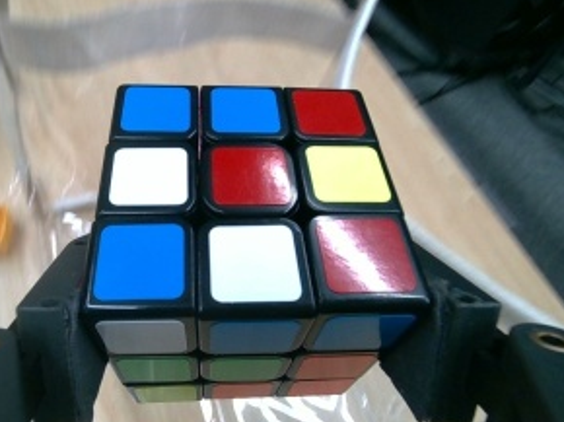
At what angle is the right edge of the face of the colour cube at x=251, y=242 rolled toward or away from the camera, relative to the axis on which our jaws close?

0 deg

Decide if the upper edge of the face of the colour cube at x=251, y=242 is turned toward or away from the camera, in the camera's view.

away from the camera

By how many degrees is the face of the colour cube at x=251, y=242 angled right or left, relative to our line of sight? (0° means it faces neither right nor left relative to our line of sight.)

right by 8 deg

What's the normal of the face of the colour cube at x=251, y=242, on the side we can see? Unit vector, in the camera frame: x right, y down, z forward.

(0.17, -0.56, -0.81)

